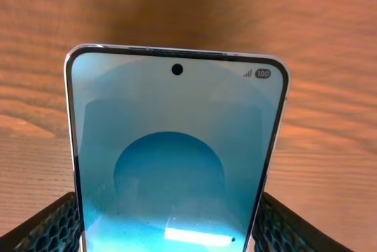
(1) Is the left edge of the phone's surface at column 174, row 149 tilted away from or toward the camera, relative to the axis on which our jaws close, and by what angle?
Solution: Away from the camera by 1 degree.
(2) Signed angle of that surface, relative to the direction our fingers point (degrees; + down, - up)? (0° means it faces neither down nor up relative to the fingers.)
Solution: -8
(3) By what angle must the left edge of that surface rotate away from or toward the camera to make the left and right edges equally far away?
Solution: Turn it away from the camera by 1 degree.
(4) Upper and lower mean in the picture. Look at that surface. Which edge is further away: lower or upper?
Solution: The lower edge.
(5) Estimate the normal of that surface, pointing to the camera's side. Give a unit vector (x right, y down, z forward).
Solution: x=0.08, y=0.30, z=-0.95
